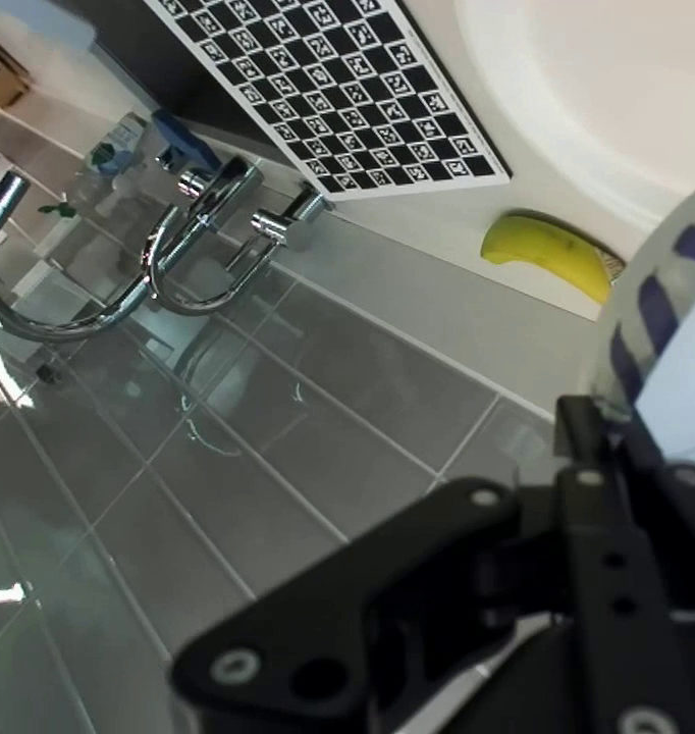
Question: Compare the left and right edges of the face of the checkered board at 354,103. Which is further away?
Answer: The left edge

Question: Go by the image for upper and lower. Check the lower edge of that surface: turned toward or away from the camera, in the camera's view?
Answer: Away from the camera

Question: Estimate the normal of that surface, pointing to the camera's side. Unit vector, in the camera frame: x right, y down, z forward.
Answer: [-0.43, 0.85, -0.30]

